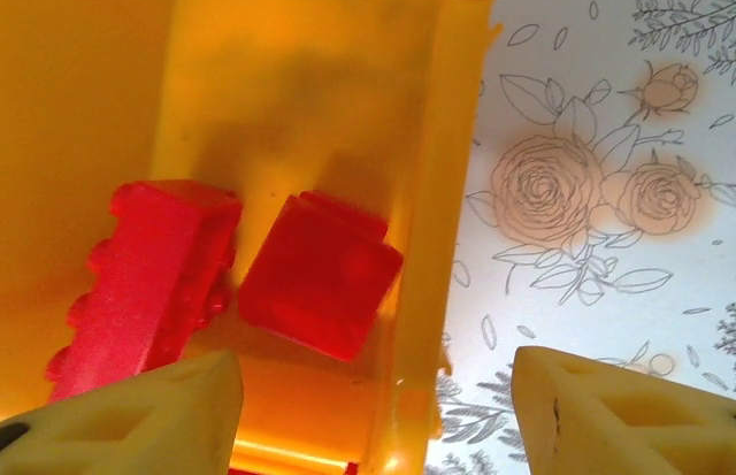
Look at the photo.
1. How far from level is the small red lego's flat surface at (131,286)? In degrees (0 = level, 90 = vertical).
2 degrees
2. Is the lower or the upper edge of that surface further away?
The lower edge
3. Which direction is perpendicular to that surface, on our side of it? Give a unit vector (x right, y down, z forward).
x=-0.02, y=0.11, z=-0.99
